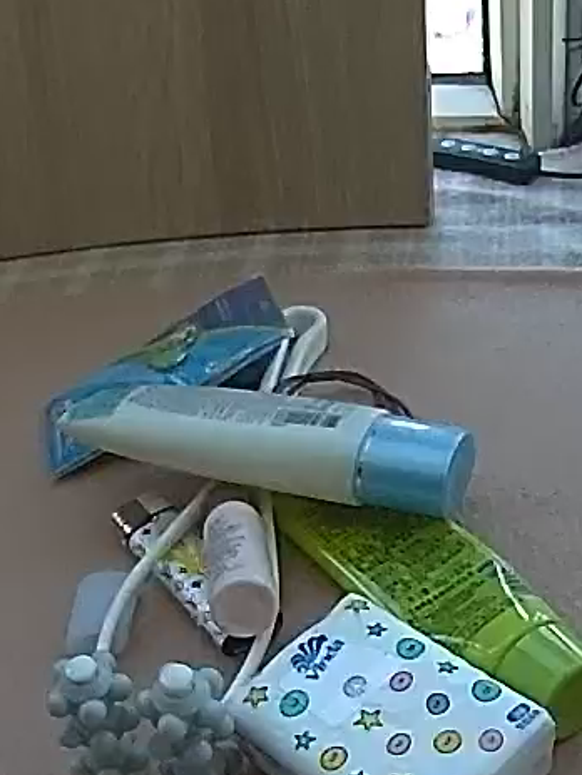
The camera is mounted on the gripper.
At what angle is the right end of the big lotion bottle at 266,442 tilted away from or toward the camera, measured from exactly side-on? 24° toward
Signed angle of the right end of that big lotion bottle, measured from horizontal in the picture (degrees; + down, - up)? 10
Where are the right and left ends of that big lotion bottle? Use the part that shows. 470,481 and 63,409
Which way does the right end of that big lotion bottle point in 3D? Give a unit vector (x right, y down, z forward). (0.91, 0.16, -0.38)
